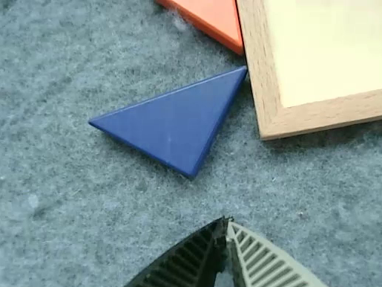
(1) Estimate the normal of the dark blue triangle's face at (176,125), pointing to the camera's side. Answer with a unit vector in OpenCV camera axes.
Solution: (-0.20, -0.15, -0.97)
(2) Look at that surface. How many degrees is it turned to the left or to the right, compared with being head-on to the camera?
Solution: 14 degrees to the left
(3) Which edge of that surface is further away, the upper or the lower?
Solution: the upper edge
